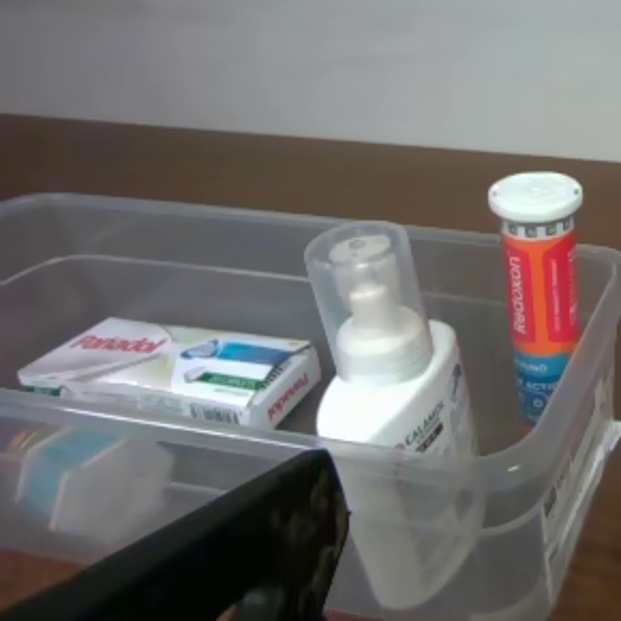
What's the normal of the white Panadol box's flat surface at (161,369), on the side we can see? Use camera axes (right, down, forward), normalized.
(-0.26, -0.79, -0.56)
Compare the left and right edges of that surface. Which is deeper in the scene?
left
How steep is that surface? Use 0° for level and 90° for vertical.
4°
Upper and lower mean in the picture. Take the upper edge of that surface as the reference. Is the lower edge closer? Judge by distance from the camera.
yes
